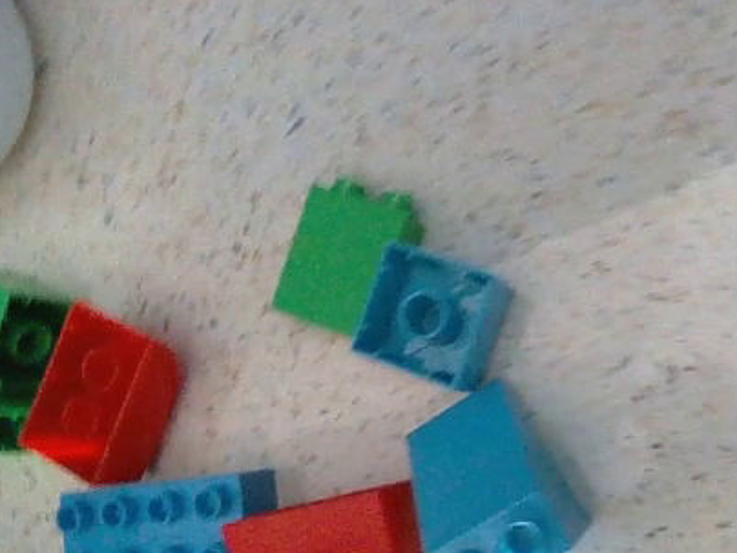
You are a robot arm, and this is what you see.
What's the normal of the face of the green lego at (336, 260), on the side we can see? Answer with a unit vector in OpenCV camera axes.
[-0.44, -0.21, -0.87]
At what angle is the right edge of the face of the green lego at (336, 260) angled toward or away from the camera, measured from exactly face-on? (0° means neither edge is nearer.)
29° toward
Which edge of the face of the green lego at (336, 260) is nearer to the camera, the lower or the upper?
lower
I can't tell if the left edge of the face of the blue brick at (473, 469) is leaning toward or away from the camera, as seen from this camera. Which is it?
away
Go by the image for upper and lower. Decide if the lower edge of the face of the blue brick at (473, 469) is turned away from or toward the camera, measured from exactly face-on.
toward
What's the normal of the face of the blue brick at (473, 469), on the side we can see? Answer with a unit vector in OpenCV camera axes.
[-0.59, -0.68, -0.43]
